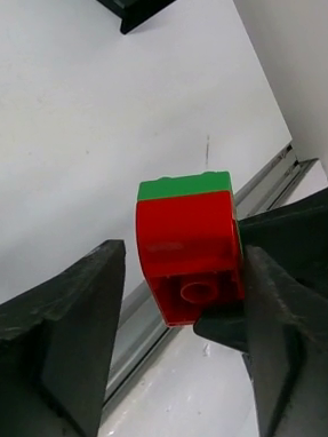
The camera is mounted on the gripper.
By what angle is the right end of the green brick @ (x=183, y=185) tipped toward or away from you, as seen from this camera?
5° toward me

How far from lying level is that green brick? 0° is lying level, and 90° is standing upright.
54°

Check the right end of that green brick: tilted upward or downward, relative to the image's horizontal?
upward

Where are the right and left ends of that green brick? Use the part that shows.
(x=229, y=179) and (x=137, y=192)

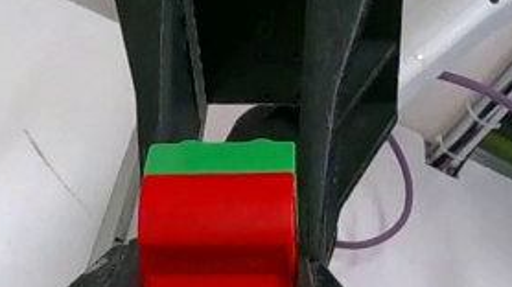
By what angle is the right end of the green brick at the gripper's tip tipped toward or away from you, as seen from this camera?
6° toward me

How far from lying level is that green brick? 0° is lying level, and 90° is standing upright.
30°

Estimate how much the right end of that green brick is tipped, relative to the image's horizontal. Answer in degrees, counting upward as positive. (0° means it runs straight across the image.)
2

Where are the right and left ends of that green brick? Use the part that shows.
(x=295, y=155) and (x=144, y=160)

